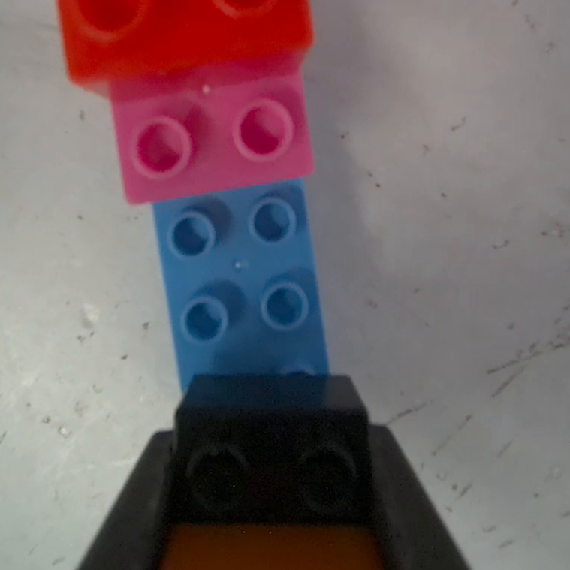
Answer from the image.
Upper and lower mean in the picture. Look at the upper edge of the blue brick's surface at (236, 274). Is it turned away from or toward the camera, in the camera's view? Toward.
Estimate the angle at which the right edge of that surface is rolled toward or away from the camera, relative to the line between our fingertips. 1° away.
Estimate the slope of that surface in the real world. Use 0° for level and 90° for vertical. 5°.
